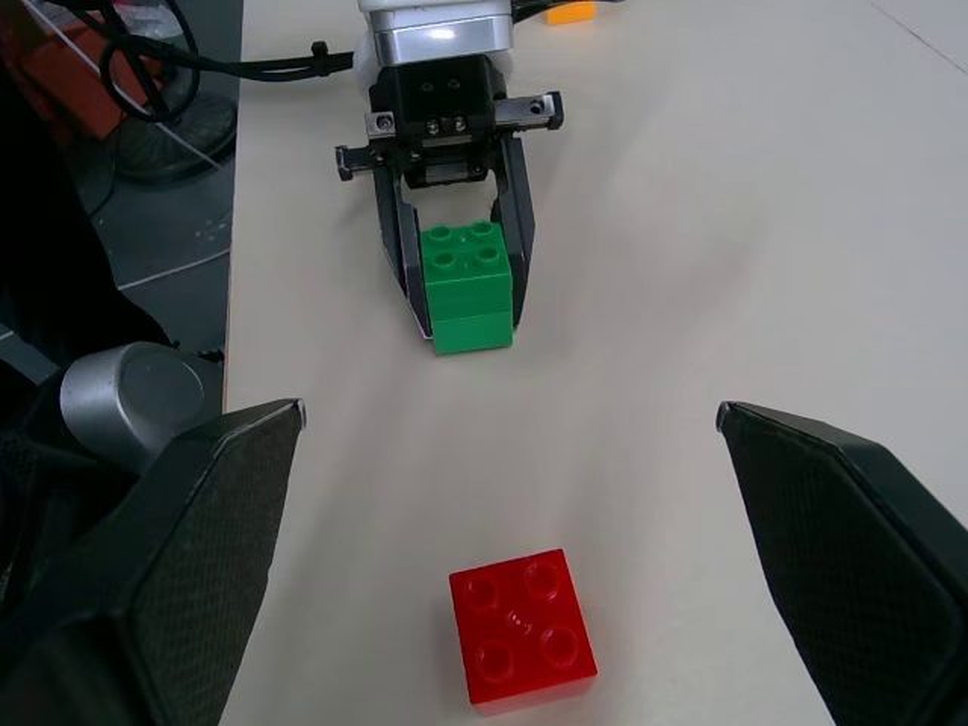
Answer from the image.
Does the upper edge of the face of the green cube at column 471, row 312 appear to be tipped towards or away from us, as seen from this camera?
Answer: towards us
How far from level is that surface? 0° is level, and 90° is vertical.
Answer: 83 degrees
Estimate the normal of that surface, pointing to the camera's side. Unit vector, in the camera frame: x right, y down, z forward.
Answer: x=0.07, y=0.73, z=-0.68
